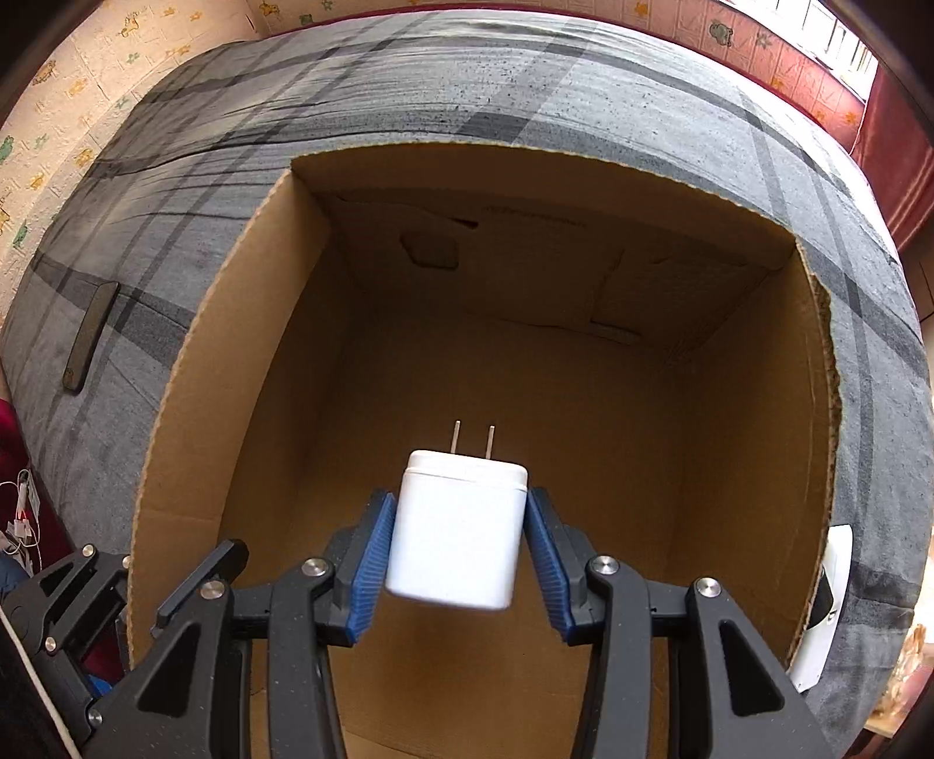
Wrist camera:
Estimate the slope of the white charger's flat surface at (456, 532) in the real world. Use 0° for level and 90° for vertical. 9°.
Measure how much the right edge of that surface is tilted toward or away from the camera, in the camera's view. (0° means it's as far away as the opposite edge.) 0°.
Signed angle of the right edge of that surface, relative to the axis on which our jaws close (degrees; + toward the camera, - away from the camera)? 0
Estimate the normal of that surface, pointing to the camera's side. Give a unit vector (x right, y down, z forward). x=0.02, y=-0.45, z=-0.89
